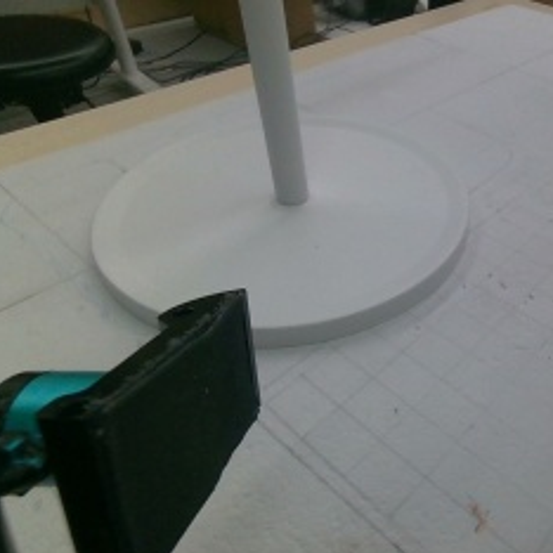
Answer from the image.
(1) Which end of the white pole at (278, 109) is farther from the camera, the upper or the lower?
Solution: Lower.
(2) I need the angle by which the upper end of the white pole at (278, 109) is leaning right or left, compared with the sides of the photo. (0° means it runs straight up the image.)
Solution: 9° left.
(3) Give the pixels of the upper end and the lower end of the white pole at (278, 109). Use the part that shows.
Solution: (262, 1) and (293, 205)
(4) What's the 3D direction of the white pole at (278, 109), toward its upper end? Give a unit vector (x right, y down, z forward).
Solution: x=-0.15, y=-0.75, z=-0.64
